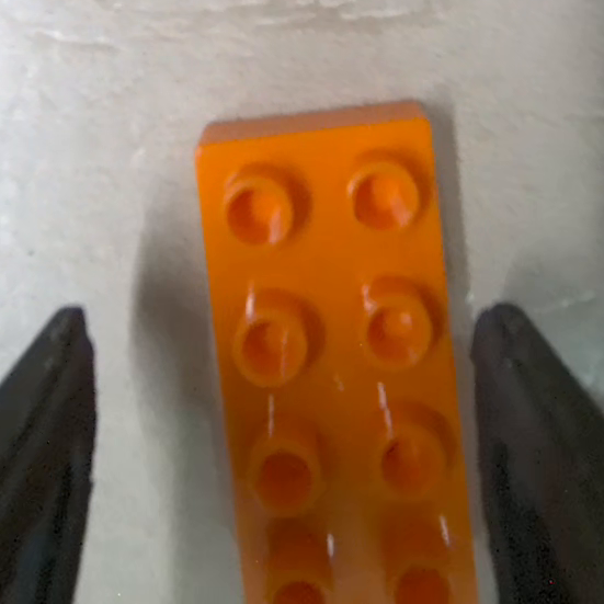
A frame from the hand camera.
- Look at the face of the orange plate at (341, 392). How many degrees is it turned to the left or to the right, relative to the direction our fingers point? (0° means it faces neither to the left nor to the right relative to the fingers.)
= Right by 1°
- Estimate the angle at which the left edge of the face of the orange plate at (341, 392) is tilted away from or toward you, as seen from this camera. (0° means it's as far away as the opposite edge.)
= Toward by 5°
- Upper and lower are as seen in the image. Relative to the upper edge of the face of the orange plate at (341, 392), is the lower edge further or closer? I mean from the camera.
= Further
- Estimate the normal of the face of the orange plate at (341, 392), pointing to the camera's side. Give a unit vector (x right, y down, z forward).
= (0.03, 0.40, -0.91)
